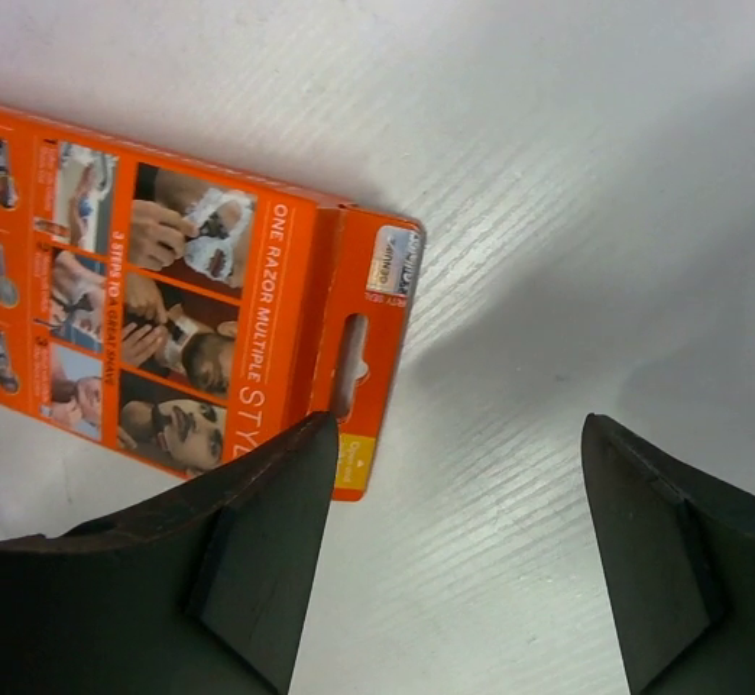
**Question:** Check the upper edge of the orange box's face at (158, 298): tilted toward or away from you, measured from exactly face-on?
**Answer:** Toward me

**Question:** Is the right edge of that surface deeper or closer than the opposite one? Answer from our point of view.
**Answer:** Closer

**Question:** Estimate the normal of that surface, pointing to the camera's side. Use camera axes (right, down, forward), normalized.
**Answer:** x=-0.38, y=0.23, z=-0.90

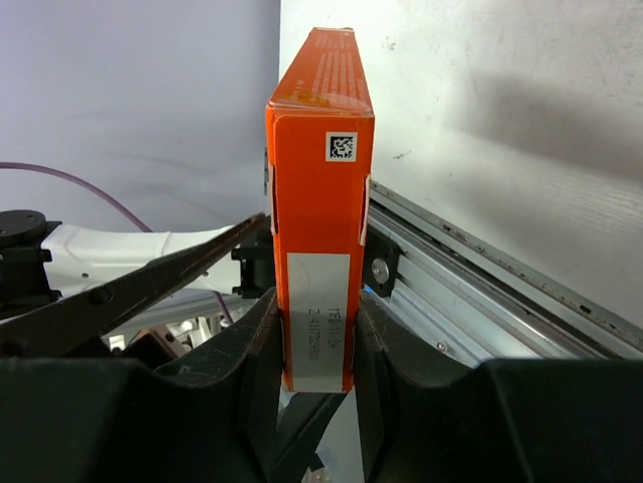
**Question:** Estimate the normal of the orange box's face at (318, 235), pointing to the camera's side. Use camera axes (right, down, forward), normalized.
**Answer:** x=-0.01, y=0.56, z=-0.83

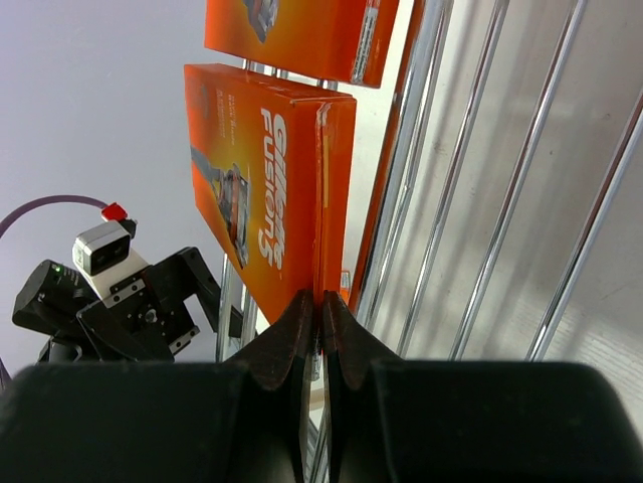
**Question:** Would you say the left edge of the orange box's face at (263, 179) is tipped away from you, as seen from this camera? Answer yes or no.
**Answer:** Yes

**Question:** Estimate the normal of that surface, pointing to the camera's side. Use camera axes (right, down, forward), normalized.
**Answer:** x=-0.89, y=0.15, z=-0.43

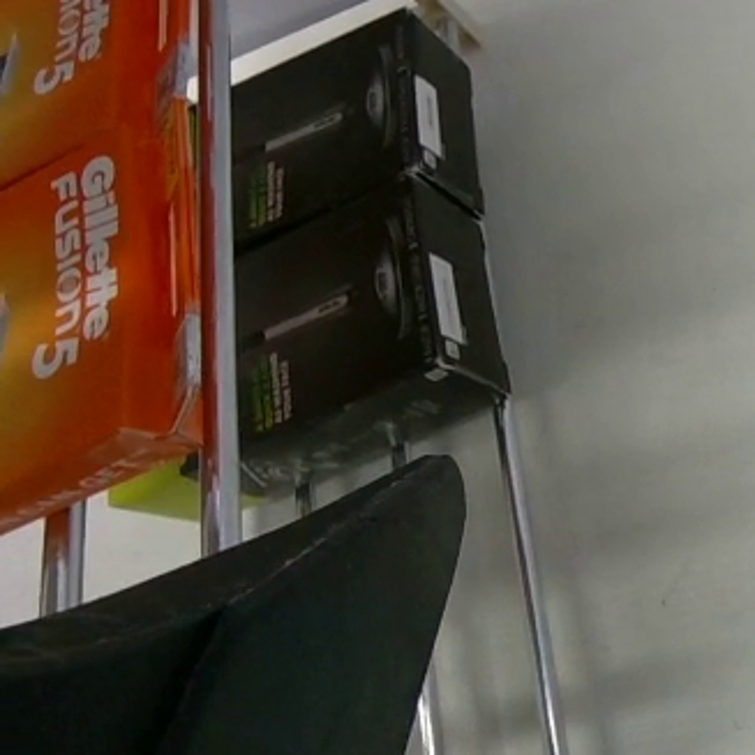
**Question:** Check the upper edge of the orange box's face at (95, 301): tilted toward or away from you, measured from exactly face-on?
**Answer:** Away from me

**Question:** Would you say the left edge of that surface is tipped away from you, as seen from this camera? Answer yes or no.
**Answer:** Yes

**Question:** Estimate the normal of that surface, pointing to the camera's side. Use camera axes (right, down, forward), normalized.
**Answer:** x=-0.63, y=-0.28, z=-0.72

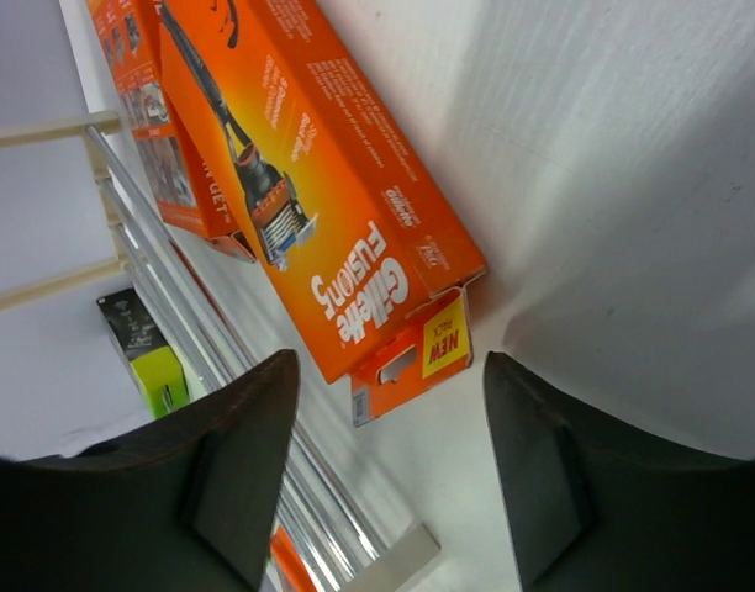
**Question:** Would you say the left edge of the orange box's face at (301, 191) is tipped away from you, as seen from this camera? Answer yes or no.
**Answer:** Yes

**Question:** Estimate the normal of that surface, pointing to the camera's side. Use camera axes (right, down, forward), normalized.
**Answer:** x=-0.78, y=0.37, z=-0.51

